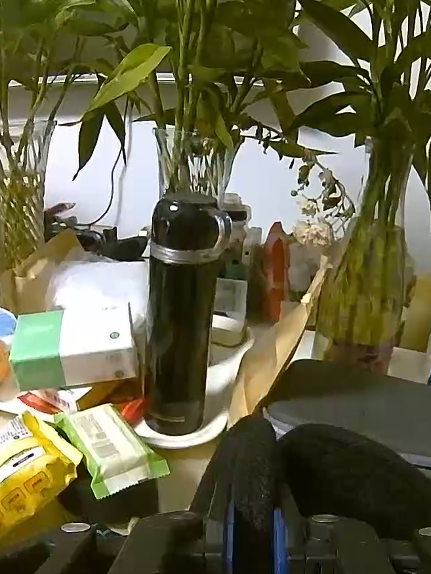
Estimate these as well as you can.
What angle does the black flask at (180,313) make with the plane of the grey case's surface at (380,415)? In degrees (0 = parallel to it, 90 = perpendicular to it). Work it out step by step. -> Ends: upper (193,192); lower (170,434)
Axis, lower to upper (right, down, forward): [0.12, -0.92, -0.38]
Other normal: [0.06, -0.94, -0.34]
Result: 86°
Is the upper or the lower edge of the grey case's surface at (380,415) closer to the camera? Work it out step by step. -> Normal (right, down, forward): [0.06, -0.94, -0.34]
Result: lower
